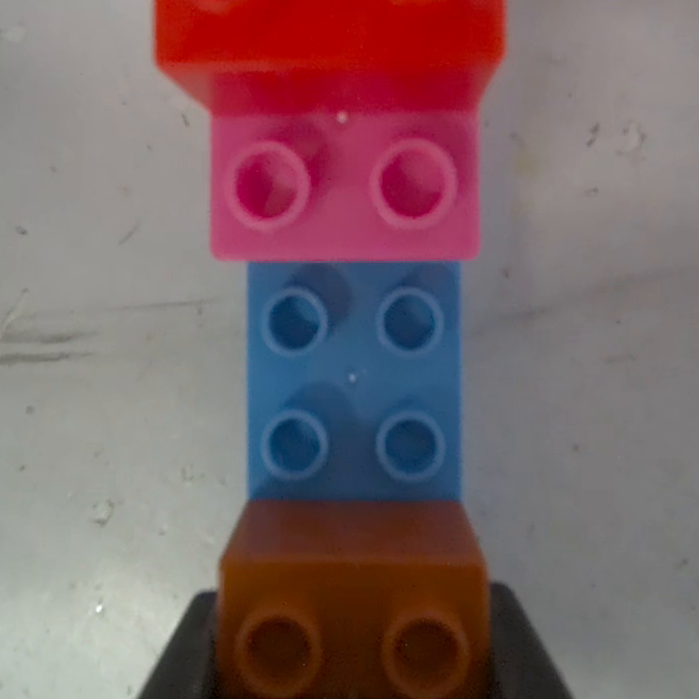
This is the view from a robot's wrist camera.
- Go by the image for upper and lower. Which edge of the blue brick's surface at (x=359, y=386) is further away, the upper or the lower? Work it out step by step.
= Normal (right, down, forward): (-0.05, 0.15, -0.99)
Result: Lower
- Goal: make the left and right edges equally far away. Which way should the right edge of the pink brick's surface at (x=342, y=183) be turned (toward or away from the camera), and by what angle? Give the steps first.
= Normal (right, down, forward): (-0.11, 0.15, -0.98)
Result: Turn it 7 deg away from the camera
